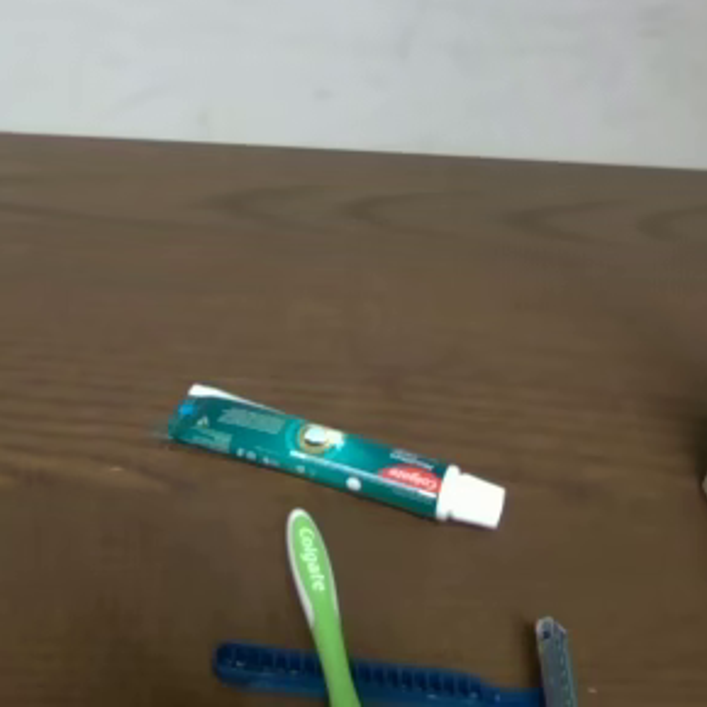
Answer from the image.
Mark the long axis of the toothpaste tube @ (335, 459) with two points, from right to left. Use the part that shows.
(502, 508) and (174, 410)

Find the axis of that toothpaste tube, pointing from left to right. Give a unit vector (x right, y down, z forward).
[0.93, 0.23, -0.27]

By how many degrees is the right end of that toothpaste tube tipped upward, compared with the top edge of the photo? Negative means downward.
-17

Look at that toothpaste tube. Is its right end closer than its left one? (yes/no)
Yes.

